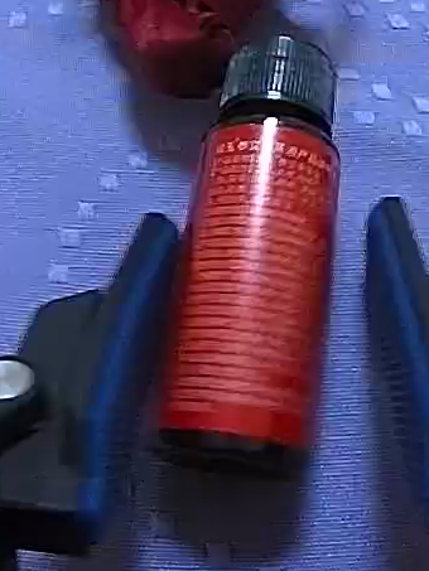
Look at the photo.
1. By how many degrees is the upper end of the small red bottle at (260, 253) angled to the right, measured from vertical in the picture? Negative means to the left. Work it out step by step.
Ends: upper (288, 36); lower (230, 468)
Result: 8
